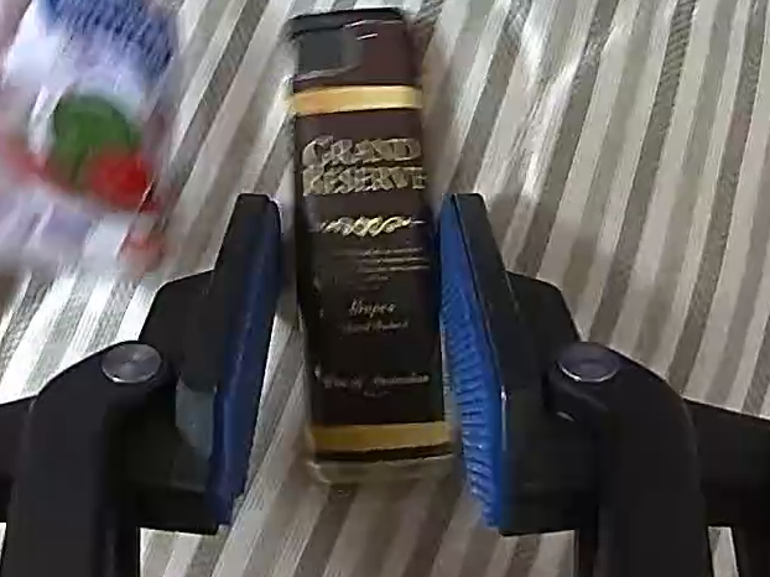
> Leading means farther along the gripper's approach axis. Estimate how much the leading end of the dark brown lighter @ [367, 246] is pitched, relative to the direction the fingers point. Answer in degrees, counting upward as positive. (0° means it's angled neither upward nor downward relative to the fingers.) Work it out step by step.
Ends: upper [352, 10]; lower [383, 480]
Axis, lower to upper (right, down, forward): (-0.07, -1.00, 0.07)
Fingers: (-0.03, -0.57, 0.82)
Result: 51
